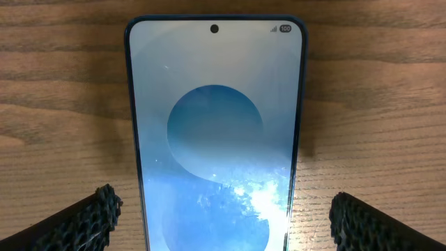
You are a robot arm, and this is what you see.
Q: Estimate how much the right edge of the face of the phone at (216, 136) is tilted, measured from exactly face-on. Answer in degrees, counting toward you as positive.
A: 3
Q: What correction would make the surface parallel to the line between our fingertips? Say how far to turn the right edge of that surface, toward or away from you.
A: turn it away from me by 1°
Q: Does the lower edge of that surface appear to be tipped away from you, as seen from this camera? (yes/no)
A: yes
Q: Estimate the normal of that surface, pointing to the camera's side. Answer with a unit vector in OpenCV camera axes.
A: [-0.03, 0.27, -0.96]
